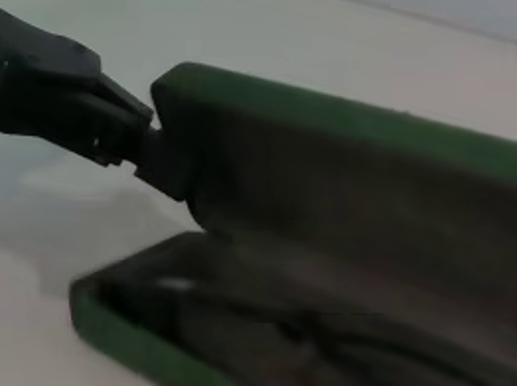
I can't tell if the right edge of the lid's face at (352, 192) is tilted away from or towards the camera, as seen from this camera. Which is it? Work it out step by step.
Normal (right, down, forward): x=-0.62, y=0.47, z=-0.62
Result: Towards
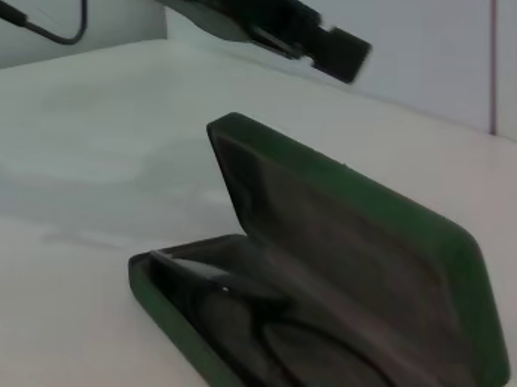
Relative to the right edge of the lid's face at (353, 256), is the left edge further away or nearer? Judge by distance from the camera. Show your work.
Normal (right, down, forward): x=-0.79, y=0.44, z=-0.43
Result: Further away
